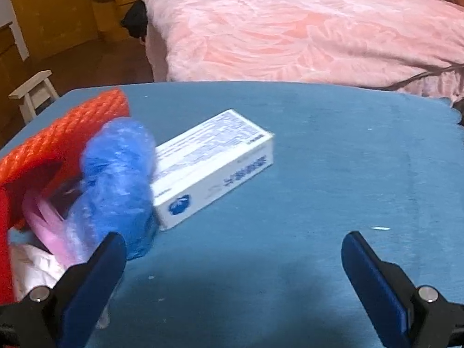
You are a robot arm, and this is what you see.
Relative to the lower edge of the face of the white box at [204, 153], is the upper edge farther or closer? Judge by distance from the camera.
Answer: farther
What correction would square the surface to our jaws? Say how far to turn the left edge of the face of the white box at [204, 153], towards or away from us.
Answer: turn it towards us by 5°
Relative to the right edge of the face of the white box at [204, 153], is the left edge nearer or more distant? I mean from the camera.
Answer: more distant
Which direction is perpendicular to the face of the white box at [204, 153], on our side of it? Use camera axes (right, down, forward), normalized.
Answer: [-0.10, -0.69, -0.72]
